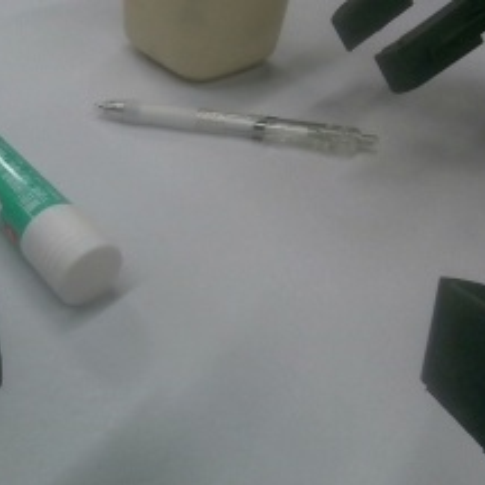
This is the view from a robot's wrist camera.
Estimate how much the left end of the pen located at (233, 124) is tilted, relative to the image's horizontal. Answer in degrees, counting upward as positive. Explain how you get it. Ends: left (97, 107); right (375, 143)
Result: 7
